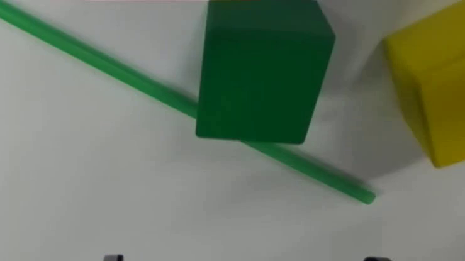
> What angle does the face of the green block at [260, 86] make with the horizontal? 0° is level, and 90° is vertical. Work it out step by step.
Normal (right, down, forward): (0.05, 0.56, -0.83)
Up: (0.02, 0.51, -0.86)
Result: 4 deg
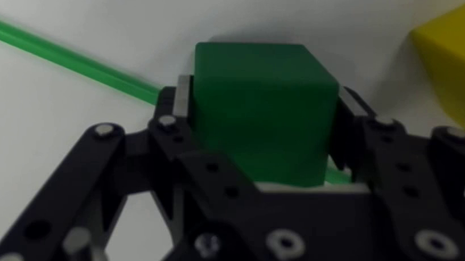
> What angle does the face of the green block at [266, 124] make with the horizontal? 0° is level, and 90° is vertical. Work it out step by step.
Normal (right, down, forward): (0.05, 0.49, -0.87)
Up: (0.06, 0.53, -0.85)
Result: 3 deg
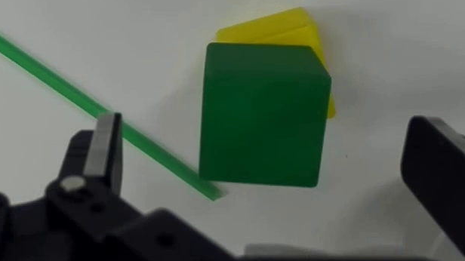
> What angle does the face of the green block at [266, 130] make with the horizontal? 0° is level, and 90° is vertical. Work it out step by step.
Normal (right, down, forward): (-0.05, 0.39, -0.92)
Up: (0.01, 0.41, -0.91)
Result: 4 deg
